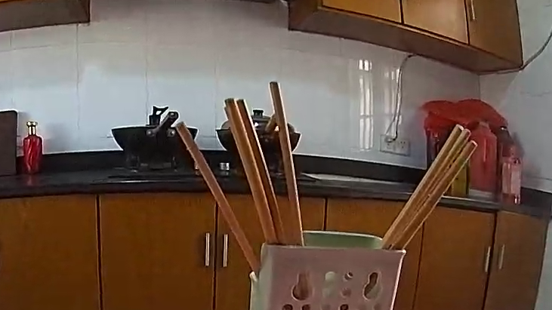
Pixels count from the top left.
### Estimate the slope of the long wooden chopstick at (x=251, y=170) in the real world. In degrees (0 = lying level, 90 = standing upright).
61 degrees

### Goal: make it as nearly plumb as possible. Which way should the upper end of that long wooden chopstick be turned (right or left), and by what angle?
turn it 19 degrees right

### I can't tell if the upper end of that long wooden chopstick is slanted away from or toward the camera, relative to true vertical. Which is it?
toward

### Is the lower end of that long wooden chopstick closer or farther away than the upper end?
farther away

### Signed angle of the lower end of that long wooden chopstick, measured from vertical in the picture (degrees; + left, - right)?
-17

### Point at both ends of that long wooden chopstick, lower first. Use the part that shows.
(x=272, y=244) and (x=227, y=98)

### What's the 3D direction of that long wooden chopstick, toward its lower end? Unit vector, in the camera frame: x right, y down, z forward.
x=0.23, y=0.90, z=0.37

